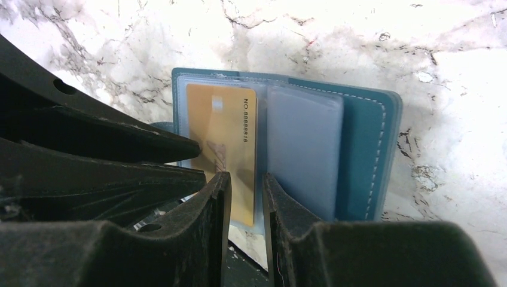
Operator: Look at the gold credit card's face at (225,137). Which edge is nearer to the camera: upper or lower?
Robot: Upper
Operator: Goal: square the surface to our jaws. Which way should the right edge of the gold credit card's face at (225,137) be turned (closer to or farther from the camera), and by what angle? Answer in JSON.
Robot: {"turn": "farther", "degrees": 35}
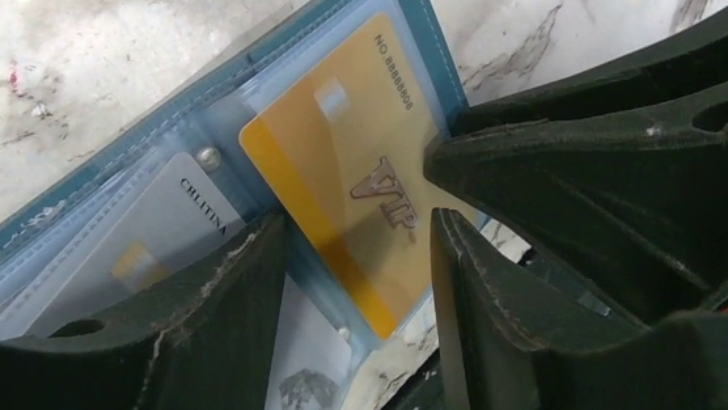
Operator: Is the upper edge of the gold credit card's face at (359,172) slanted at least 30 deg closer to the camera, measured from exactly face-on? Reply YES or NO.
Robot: NO
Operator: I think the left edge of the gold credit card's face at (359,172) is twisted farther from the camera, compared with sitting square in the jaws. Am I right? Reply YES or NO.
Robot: NO
